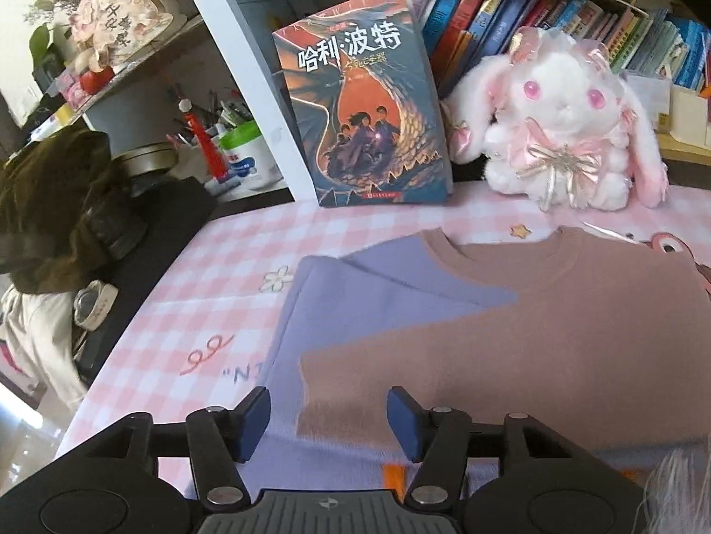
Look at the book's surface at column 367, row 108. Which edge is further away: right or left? left
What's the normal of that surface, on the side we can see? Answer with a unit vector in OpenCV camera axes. (-0.50, 0.46, -0.73)
